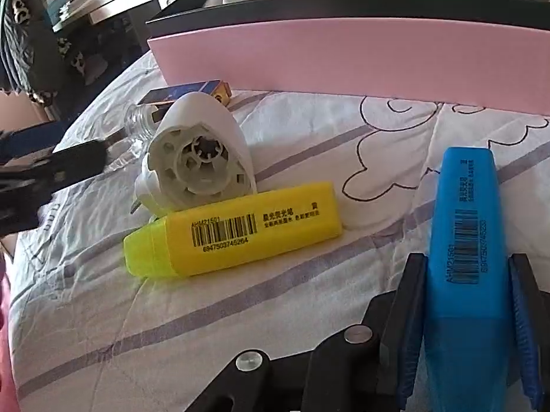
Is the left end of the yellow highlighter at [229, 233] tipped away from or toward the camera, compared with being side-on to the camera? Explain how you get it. Ends: left [125, 263]; right [337, 203]
Axis, right to left (right, down, forward): x=-0.94, y=0.26, z=0.23
Result: away
